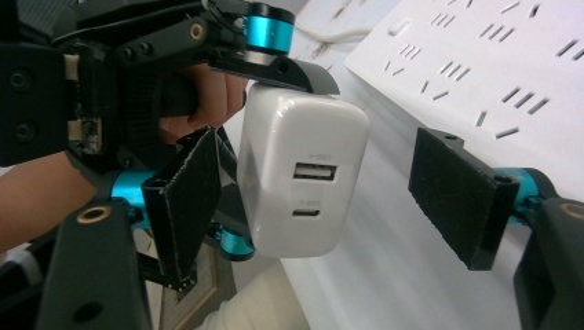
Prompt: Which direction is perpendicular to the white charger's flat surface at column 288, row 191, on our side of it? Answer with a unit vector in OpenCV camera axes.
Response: x=0.13, y=0.35, z=-0.93

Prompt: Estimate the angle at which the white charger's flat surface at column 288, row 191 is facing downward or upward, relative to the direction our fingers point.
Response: Down by 3 deg

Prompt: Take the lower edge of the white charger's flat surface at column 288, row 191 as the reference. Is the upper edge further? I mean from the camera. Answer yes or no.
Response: No

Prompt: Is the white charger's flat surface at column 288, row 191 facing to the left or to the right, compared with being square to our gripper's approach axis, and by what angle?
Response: Right by 7 deg

